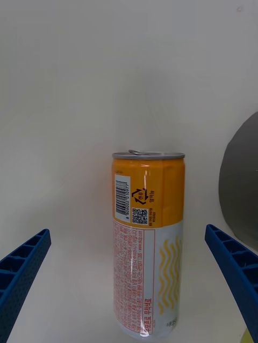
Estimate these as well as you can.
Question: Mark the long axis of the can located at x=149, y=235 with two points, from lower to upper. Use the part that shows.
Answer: x=143, y=339 and x=153, y=151

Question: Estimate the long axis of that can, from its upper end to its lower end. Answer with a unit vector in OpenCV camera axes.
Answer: (-0.03, 0.99, 0.14)

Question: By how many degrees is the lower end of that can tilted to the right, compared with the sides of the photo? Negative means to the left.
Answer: -3

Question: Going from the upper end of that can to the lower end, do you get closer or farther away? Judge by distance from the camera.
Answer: Farther away.

